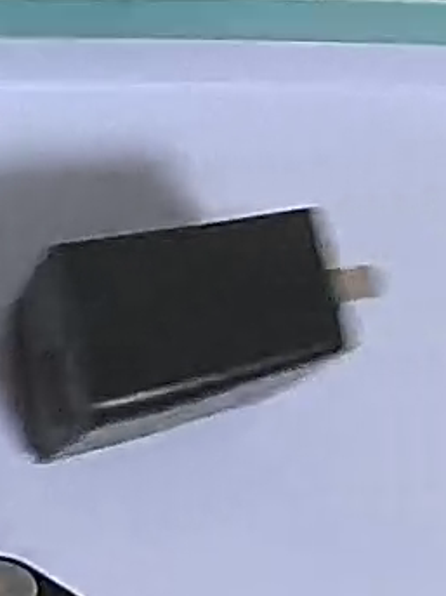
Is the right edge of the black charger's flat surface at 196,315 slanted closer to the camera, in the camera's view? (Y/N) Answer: N
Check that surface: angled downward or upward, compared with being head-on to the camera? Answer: Up.
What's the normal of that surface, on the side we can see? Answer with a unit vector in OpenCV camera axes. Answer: (0.40, -0.27, -0.87)
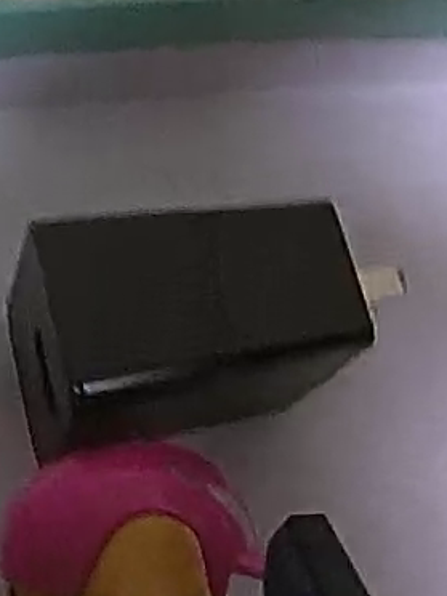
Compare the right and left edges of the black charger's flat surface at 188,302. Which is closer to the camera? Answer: Left.
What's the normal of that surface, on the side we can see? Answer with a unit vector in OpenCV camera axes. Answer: (0.33, -0.37, -0.87)
